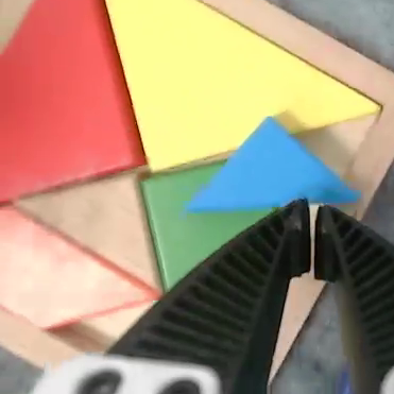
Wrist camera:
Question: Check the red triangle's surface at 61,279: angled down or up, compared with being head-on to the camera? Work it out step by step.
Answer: Normal (right, down, forward): x=-0.26, y=0.11, z=-0.96
Result: Down

